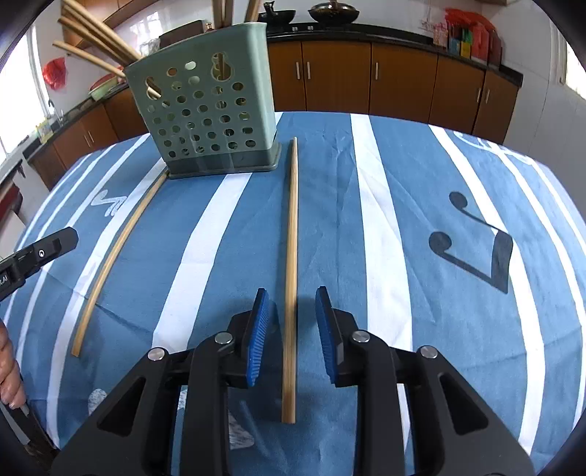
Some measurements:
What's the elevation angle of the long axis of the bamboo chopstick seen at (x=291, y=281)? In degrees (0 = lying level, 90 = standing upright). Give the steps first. Ends: lower (x=288, y=423); upper (x=294, y=137)
Axis, upper to lower (right, down, forward): [-0.02, 0.79, -0.61]
Up: [-0.08, -0.62, -0.78]
Result: 0°.
